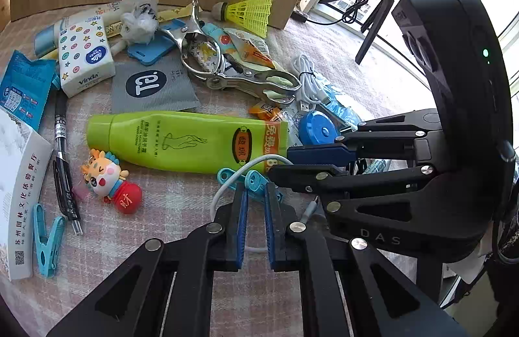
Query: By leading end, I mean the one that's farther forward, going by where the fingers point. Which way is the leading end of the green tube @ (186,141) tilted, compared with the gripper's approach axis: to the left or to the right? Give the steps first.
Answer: Ends: right (287,143); left (86,138)
Axis, left to right (right, down, forward): x=0.91, y=-0.04, z=0.41
Fingers: x=-0.03, y=-0.41, z=0.91
Result: to the right
